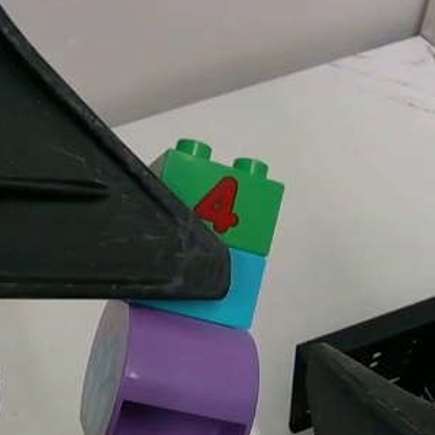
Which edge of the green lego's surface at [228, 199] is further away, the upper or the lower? Upper.
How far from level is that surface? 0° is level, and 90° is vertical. 40 degrees.
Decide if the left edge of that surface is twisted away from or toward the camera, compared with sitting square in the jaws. Toward.
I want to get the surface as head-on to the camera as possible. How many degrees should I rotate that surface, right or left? Turn it left by 18 degrees.
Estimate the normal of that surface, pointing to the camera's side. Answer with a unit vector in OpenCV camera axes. (0.29, -0.15, -0.95)
